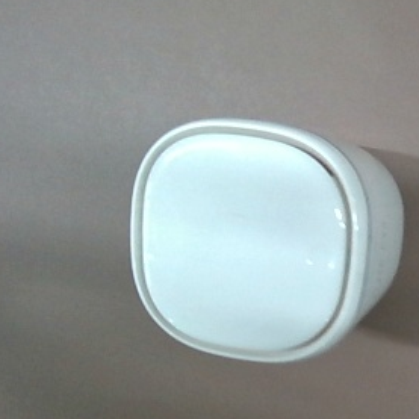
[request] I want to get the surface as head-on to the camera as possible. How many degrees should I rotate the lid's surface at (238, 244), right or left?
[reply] turn it 26° right
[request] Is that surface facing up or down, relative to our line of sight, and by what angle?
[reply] 7° down
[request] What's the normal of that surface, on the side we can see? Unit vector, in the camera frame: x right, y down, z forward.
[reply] x=-0.48, y=0.06, z=-0.88
